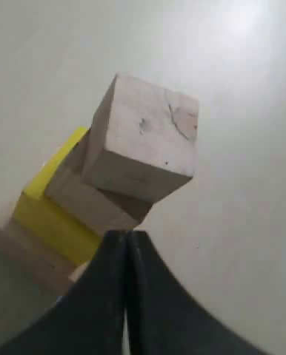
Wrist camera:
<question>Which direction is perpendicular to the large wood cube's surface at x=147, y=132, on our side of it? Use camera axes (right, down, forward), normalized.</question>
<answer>(0.41, -0.32, -0.85)</answer>
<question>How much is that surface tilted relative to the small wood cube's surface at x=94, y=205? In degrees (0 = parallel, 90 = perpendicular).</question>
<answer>88°</answer>
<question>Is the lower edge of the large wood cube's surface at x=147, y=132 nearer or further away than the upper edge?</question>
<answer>Nearer</answer>
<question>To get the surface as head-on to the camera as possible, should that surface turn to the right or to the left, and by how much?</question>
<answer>Turn it to the left by 28°</answer>
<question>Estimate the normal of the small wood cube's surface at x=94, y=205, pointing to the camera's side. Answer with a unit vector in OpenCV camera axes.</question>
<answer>(-0.43, 0.74, -0.52)</answer>
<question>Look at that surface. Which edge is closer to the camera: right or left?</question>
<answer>The right edge</answer>
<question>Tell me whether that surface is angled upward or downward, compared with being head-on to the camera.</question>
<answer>Downward</answer>
